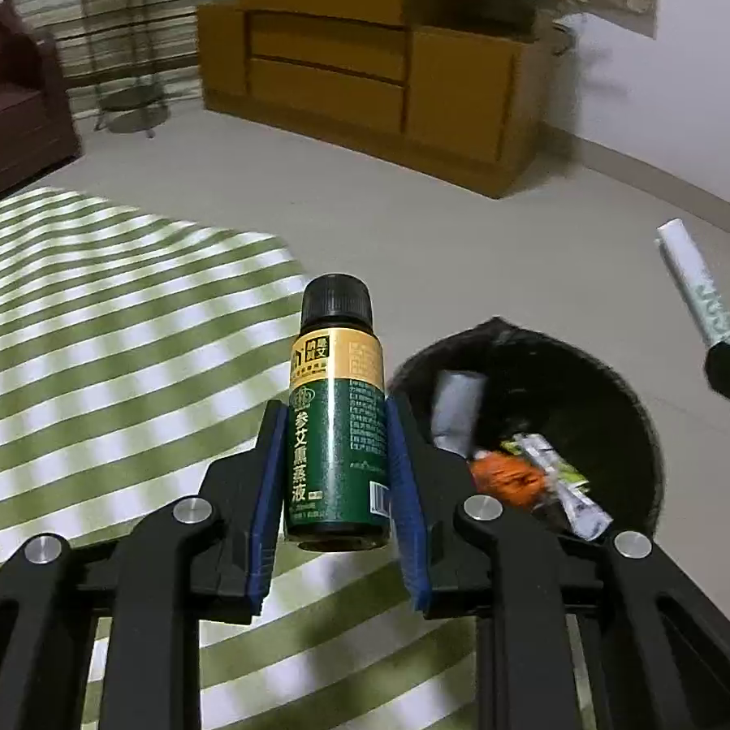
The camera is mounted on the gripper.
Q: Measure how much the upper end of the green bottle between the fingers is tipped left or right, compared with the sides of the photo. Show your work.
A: Ends: upper (x=339, y=274); lower (x=333, y=552)
Result: Right by 1 deg
